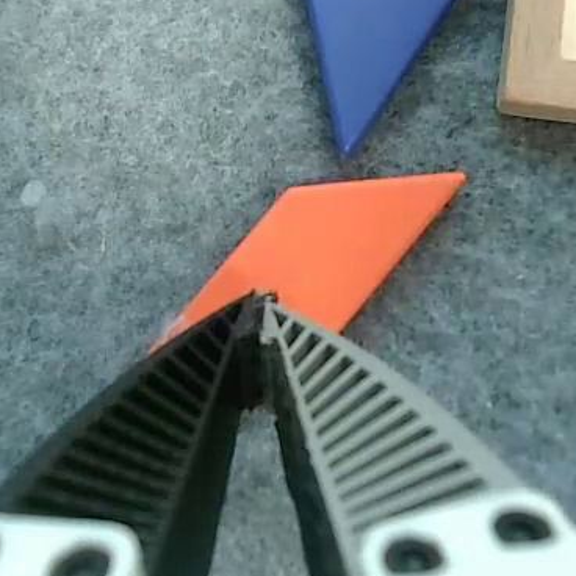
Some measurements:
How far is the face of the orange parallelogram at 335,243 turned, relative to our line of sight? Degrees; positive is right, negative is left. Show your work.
Normal (right, down, forward): [-0.11, -0.06, -0.99]
Result: -3

